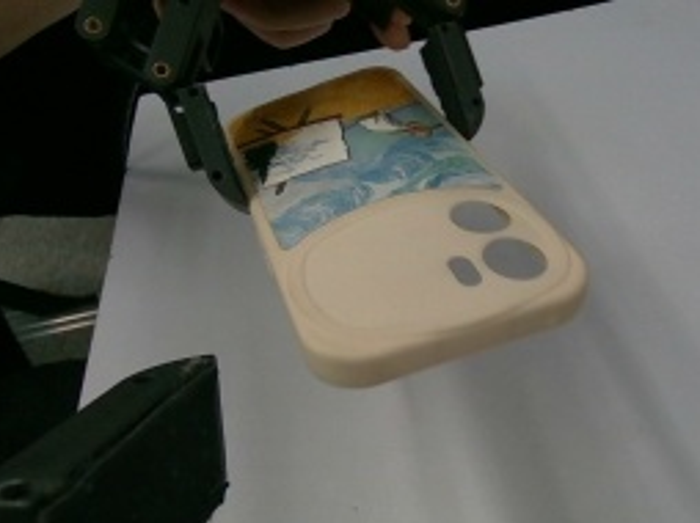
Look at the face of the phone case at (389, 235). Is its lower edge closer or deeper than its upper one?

closer

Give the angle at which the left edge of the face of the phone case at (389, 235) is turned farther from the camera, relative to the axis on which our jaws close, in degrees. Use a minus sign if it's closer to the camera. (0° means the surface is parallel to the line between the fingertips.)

5

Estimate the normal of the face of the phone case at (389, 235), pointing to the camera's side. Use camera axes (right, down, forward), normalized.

(-0.19, -0.78, -0.60)

